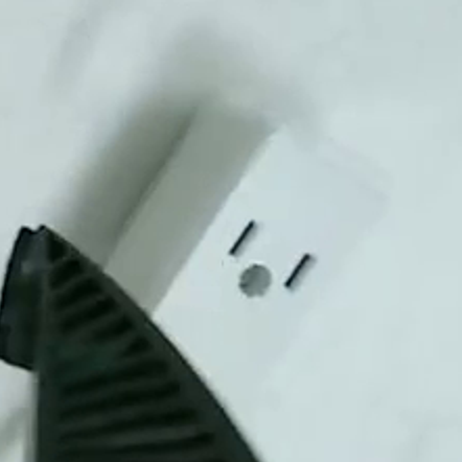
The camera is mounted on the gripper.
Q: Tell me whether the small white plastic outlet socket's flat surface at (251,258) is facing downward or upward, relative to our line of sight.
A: down
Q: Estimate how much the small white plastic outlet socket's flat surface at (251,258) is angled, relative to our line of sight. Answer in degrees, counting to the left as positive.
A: -32
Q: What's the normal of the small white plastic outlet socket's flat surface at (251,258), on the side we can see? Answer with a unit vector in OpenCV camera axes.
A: [0.48, 0.30, -0.82]
